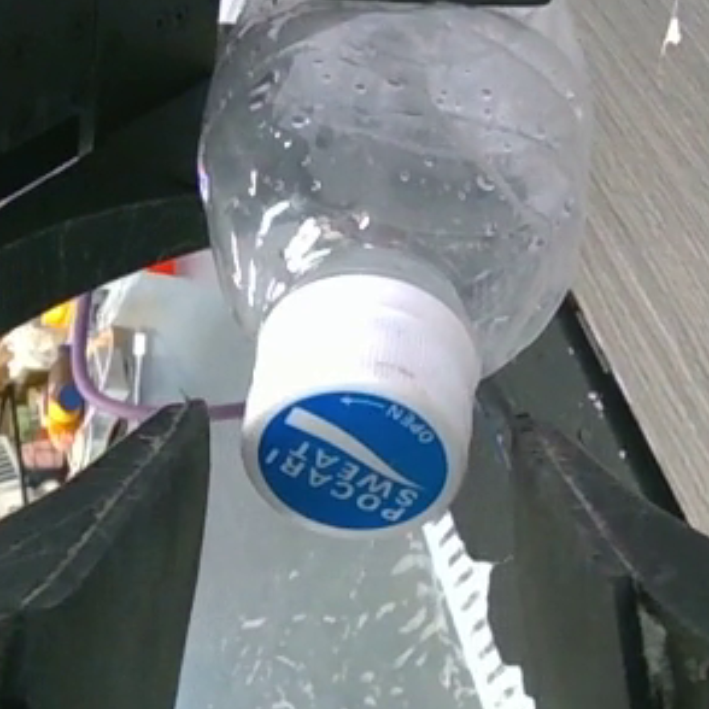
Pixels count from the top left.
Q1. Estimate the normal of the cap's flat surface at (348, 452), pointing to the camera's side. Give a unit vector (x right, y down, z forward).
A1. (-0.12, 0.60, -0.79)

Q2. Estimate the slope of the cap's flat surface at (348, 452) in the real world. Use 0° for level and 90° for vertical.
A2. 65 deg

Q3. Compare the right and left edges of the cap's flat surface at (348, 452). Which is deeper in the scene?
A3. The left edge

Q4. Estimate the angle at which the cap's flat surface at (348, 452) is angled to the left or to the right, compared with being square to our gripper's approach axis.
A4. 6 deg to the left

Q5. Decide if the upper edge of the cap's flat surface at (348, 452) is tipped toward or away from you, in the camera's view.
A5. Toward me

